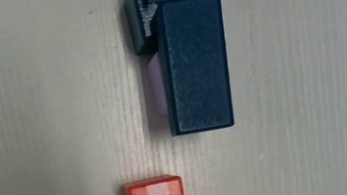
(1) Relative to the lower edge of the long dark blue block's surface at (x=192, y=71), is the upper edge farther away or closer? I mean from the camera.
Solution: Farther away.
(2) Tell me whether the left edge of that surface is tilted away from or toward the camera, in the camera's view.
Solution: Toward.
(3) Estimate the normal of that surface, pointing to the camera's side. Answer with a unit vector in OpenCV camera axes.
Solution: (0.18, -0.14, -0.97)
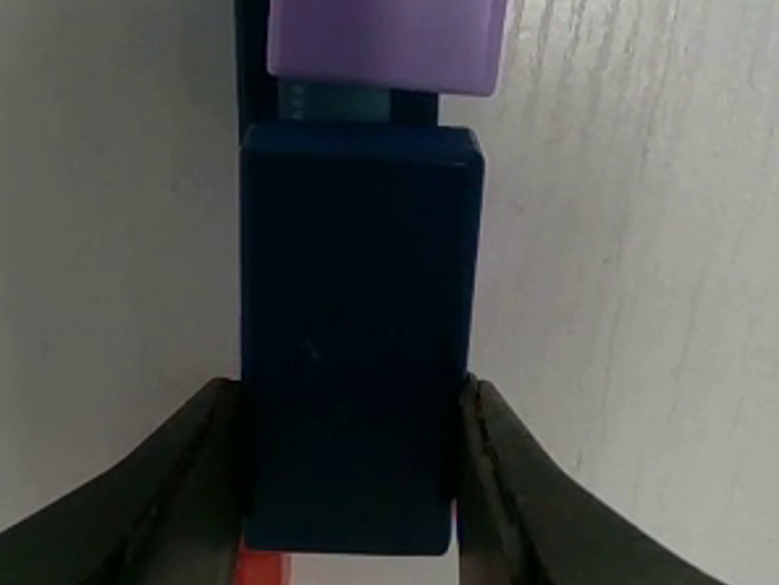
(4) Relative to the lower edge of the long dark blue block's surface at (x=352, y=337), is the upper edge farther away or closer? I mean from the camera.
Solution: Closer.
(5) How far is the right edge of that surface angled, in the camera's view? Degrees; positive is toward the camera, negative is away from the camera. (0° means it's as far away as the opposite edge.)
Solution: 4
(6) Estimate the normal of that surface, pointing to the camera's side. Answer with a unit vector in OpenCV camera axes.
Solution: (-0.04, 0.39, -0.92)
